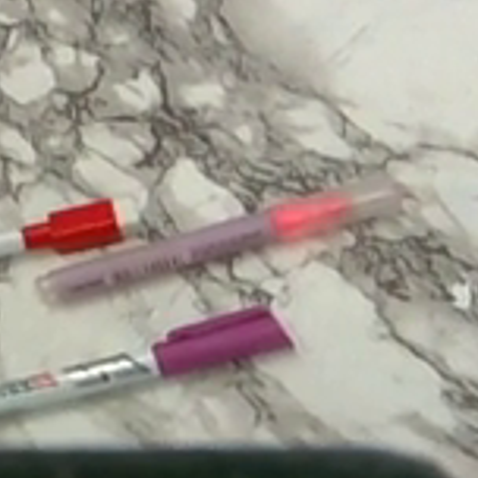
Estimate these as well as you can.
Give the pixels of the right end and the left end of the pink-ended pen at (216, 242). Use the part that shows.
(406, 190) and (43, 289)

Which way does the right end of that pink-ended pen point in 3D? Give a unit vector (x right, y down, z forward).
[0.95, -0.30, 0.05]

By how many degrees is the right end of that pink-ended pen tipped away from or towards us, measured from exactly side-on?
2 deg away from us

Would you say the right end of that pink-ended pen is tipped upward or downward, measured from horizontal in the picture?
Upward

